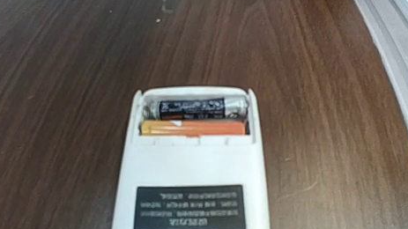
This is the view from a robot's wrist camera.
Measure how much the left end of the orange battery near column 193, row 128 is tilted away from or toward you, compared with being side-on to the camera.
3° away
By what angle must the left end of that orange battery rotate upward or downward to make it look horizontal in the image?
0°
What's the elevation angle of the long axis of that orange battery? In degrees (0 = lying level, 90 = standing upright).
0°
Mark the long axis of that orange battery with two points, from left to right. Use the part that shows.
column 141, row 128 and column 245, row 128
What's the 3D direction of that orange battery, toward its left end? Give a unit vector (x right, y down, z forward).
(-1.00, 0.00, 0.02)
